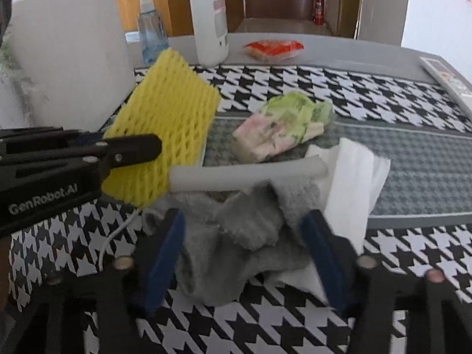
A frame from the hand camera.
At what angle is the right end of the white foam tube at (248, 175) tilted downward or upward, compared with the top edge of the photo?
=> 7° up
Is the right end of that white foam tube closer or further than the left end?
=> further
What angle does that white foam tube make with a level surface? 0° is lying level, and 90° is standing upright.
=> 6°
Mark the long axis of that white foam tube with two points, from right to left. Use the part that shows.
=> (327, 164) and (168, 183)
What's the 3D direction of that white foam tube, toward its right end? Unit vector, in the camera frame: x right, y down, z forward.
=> x=0.98, y=-0.12, z=0.15
